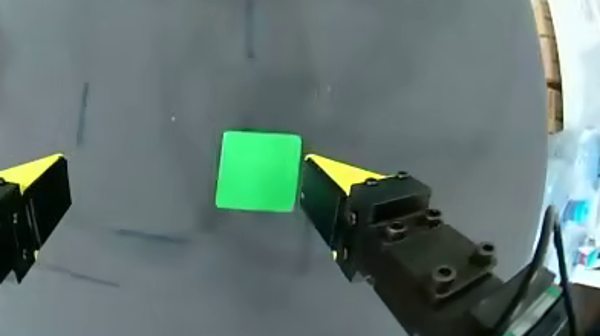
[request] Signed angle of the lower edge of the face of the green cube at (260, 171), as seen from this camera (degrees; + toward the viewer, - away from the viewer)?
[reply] -7
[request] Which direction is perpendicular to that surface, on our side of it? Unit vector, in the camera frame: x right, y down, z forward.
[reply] x=0.17, y=0.10, z=-0.98
